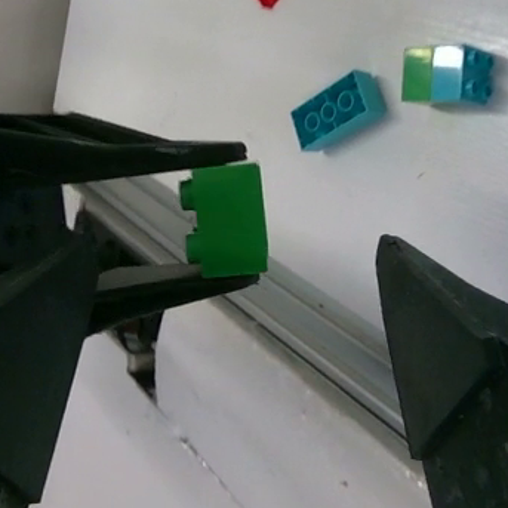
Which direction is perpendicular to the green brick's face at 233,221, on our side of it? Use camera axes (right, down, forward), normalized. (-0.13, 0.25, -0.96)
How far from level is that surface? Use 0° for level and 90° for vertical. 41°
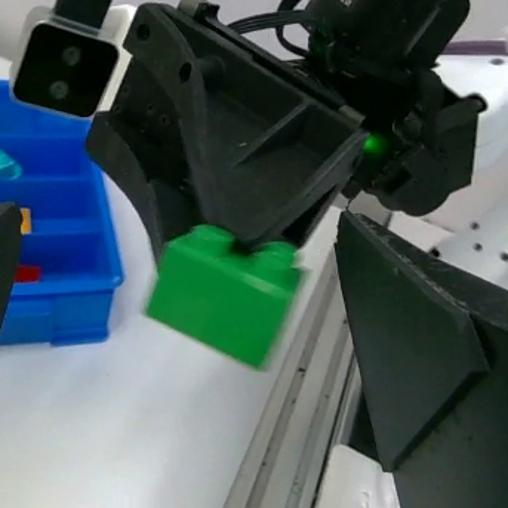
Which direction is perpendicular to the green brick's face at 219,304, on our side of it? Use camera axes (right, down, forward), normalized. (-0.22, 0.30, -0.93)
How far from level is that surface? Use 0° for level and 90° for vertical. 71°
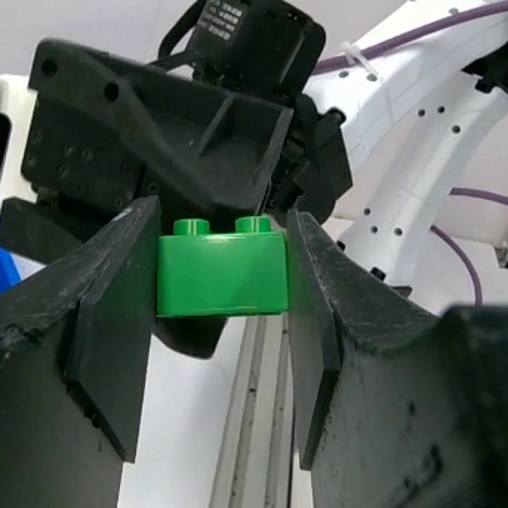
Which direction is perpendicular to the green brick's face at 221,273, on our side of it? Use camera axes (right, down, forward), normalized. (0.04, -0.09, -1.00)
